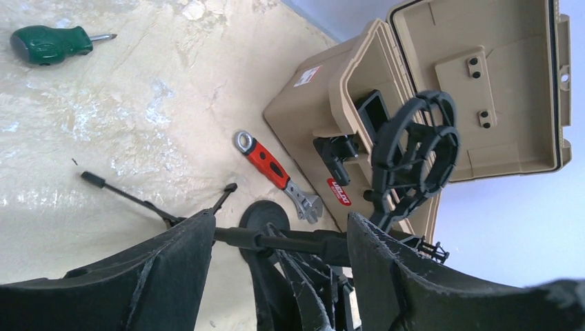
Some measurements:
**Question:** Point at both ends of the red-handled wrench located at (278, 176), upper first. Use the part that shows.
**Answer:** (236, 133) and (319, 218)

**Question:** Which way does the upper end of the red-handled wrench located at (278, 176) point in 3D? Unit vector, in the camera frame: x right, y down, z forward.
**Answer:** x=-0.54, y=-0.60, z=-0.60

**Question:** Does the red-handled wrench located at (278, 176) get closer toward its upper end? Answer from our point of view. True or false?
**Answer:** True

